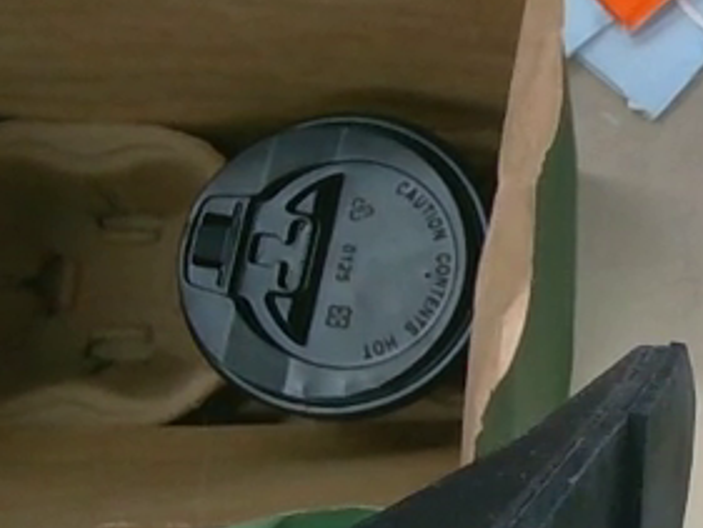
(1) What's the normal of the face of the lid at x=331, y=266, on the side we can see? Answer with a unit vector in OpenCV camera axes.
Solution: x=-0.32, y=-0.07, z=-0.94
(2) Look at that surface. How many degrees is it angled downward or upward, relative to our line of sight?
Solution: Up by 4°
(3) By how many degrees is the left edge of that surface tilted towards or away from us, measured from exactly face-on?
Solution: Away by 20°
